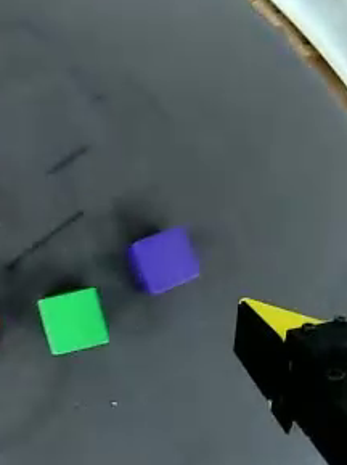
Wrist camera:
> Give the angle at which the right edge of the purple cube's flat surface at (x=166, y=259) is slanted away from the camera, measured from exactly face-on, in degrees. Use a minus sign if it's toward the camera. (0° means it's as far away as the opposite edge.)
17
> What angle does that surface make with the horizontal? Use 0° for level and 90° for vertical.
0 degrees.
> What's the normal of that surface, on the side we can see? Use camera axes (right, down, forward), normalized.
[0.31, -0.15, -0.94]
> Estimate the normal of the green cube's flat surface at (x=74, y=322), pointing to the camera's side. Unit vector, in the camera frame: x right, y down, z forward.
[0.32, -0.15, -0.94]
